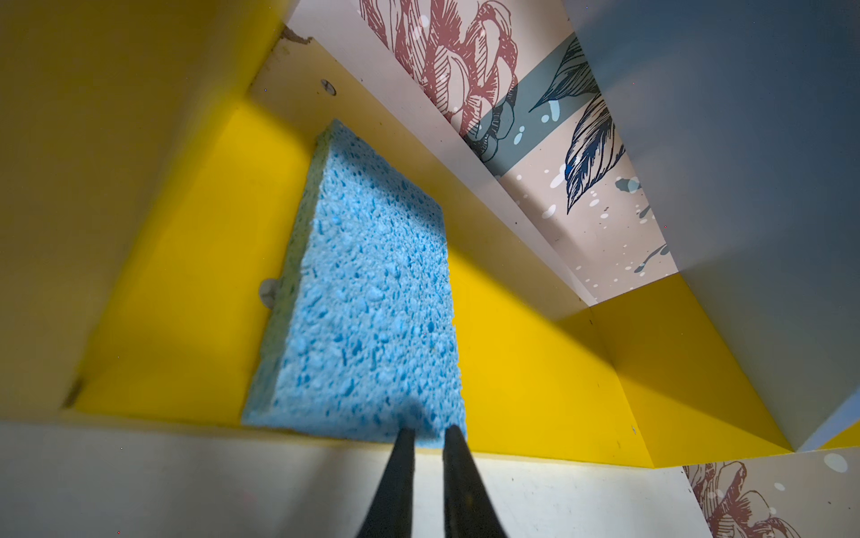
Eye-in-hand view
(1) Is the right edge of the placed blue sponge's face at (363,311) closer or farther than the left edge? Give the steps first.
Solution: Normal (right, down, forward): (0.73, -0.40, -0.55)
Result: farther
